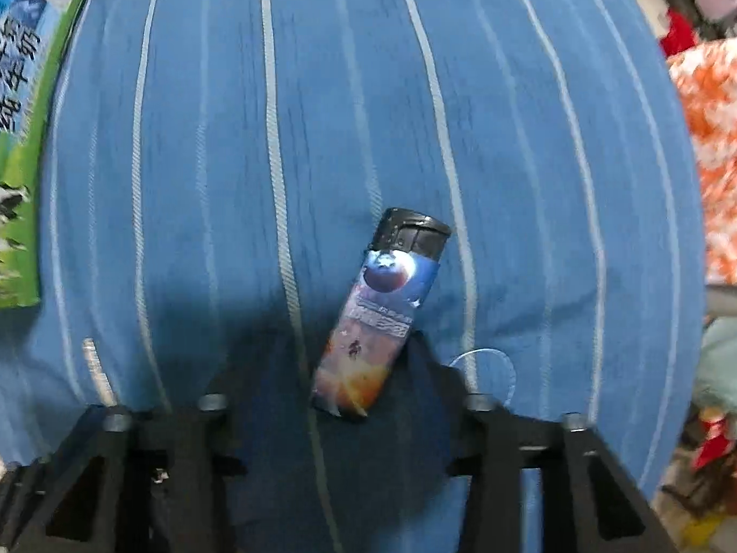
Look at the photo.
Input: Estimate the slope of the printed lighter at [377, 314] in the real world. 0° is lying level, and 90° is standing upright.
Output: 2°.
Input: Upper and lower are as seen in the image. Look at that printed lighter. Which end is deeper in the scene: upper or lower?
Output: The lower end.
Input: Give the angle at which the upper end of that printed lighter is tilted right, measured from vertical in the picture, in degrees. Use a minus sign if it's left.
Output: 22
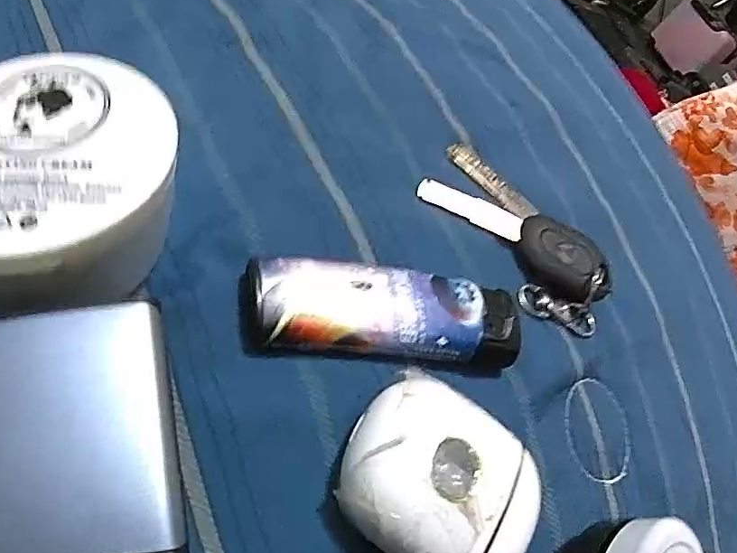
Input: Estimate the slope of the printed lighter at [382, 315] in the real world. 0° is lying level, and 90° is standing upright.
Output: 2°.
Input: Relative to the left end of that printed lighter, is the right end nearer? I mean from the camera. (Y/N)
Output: N
